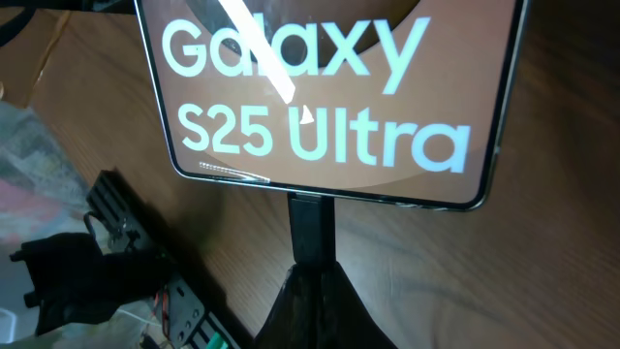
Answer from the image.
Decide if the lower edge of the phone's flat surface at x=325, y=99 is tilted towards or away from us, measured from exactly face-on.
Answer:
away
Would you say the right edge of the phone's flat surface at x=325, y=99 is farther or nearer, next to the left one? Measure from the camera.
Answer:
nearer
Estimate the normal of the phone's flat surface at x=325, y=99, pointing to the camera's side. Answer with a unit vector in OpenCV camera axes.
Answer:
[-0.29, 0.37, -0.88]
